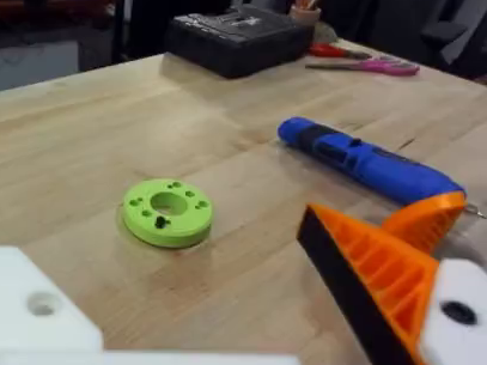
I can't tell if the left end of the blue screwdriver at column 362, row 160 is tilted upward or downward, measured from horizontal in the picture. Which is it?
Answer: Upward
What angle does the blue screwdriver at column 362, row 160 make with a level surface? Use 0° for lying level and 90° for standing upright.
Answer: 2 degrees
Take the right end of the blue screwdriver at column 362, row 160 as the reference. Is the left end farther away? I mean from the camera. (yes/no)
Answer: Yes
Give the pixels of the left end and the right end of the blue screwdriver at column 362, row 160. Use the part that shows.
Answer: column 281, row 123 and column 456, row 204
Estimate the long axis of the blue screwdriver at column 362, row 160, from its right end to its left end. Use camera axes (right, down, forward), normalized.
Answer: [-0.75, -0.48, 0.45]
